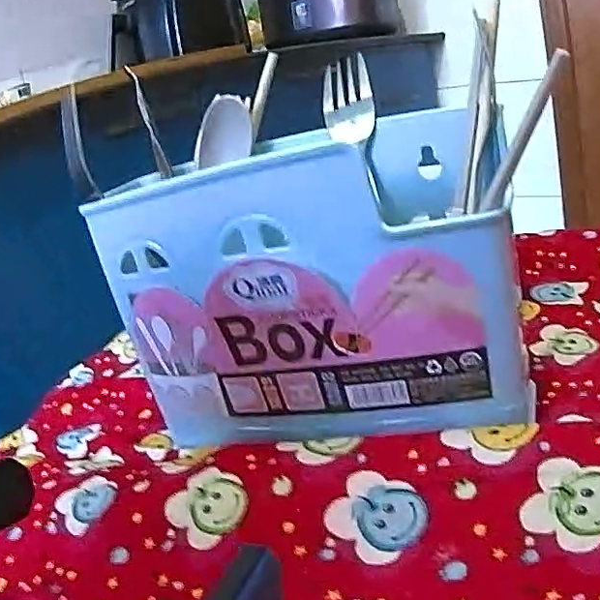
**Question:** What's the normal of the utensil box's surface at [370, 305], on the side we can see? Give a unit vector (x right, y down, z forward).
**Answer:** (-0.27, 0.41, -0.87)

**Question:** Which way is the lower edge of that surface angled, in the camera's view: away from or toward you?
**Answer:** away

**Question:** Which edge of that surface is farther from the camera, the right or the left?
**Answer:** left

